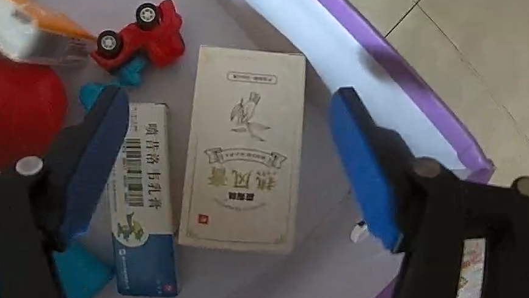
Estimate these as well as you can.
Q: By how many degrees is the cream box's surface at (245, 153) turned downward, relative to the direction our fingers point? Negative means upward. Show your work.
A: Normal (right, down, forward): [0.14, 0.01, -0.99]
Fingers: [-0.08, -0.61, 0.78]
Result: -37
